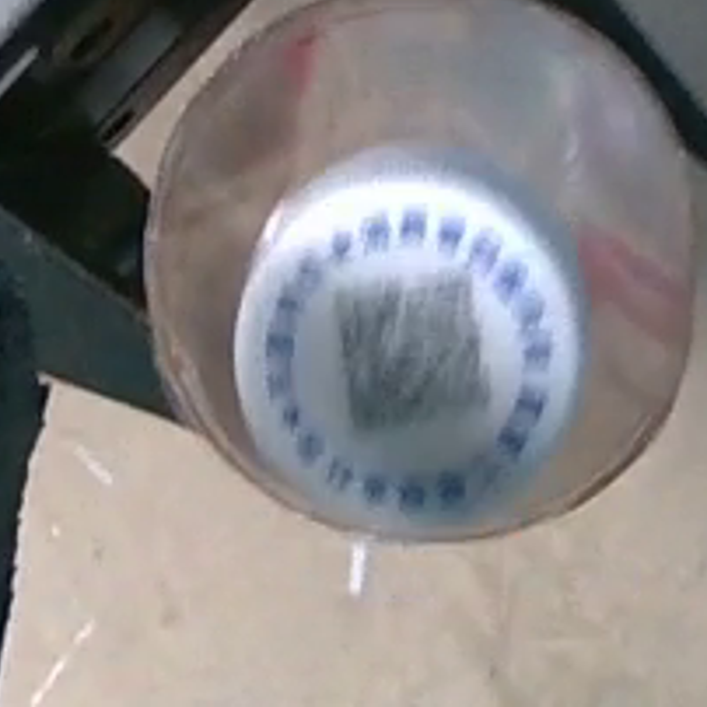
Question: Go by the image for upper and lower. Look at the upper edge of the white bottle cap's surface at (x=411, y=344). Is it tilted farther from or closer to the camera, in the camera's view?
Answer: Closer to the camera

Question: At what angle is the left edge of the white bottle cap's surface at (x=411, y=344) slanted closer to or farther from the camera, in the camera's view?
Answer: Farther from the camera by 2°

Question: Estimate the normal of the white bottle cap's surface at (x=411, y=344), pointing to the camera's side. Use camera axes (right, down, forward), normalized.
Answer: x=-0.07, y=0.27, z=-0.96

